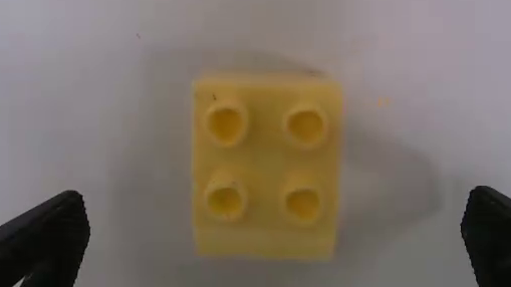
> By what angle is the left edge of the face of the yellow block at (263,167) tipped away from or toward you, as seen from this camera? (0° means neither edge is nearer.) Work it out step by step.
Normal (right, down, forward): (-0.08, 0.30, -0.95)
Result: 3° away
